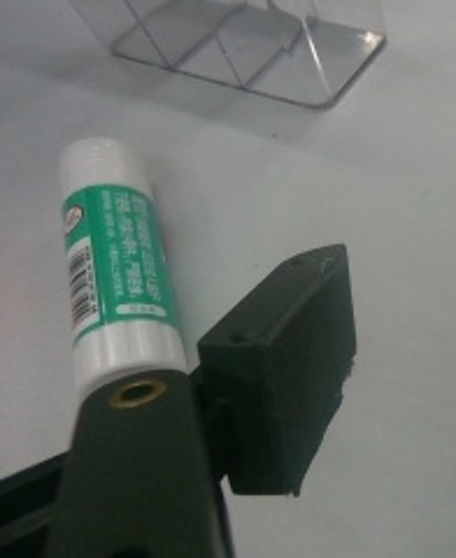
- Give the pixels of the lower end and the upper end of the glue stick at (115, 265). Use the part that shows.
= (131, 387) and (99, 138)
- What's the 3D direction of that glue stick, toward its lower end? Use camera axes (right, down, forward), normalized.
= x=0.18, y=0.75, z=-0.64
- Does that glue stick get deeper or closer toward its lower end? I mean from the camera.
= Closer.
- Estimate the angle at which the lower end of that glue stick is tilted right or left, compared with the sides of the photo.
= Right by 7°.
